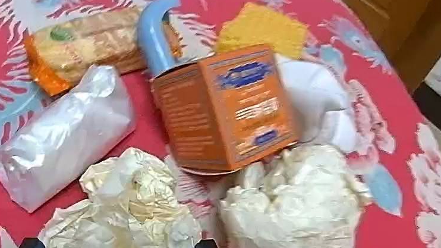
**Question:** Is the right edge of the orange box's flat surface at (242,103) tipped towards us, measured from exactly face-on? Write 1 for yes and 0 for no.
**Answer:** 0

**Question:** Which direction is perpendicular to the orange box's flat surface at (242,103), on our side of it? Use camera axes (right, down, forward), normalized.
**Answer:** [0.57, -0.08, -0.82]

